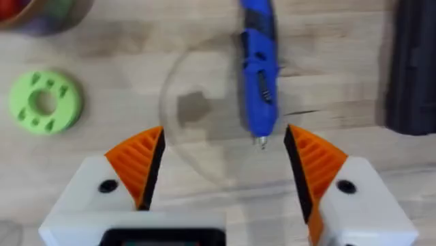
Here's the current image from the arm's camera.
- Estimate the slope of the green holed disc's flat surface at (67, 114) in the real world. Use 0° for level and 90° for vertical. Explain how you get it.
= Normal (right, down, forward): [0.08, 0.18, -0.98]
Up: [0.08, 0.18, -0.98]
Result: 0 degrees
